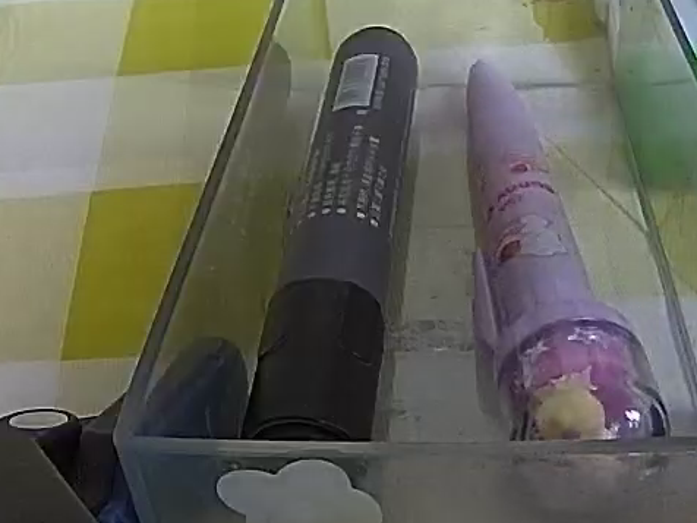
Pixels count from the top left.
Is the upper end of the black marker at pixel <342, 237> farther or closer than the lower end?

farther

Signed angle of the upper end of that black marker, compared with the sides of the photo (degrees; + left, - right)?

-10

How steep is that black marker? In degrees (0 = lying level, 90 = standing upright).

0°

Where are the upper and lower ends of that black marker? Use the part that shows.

<382, 27> and <306, 447>

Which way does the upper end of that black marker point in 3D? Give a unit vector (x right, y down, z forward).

(0.10, -0.58, 0.81)

